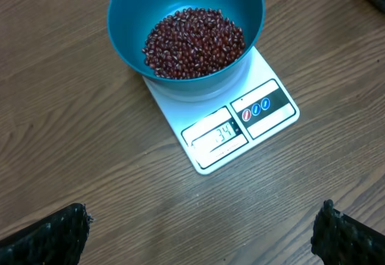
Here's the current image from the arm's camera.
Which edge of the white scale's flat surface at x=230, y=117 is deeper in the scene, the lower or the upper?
upper
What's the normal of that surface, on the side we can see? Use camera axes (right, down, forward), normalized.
(-0.07, -0.17, -0.98)
